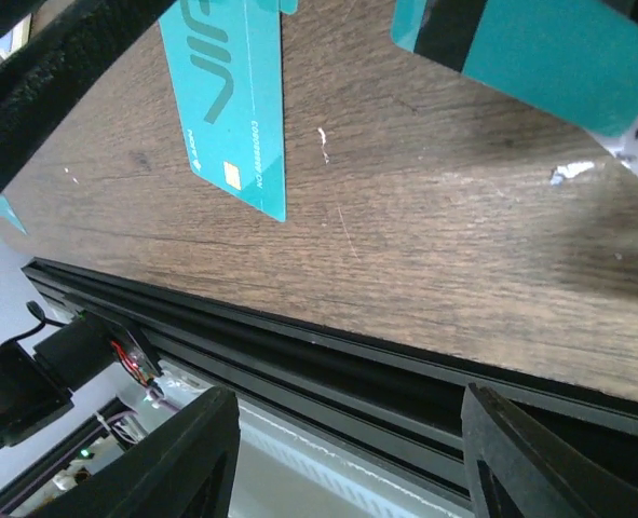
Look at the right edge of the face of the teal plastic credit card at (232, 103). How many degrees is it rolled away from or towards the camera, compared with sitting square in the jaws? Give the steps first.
Normal (right, down, forward): (-0.62, 0.55, -0.56)
Line between the fingertips: (1.00, 0.00, -0.07)
Result: 35 degrees towards
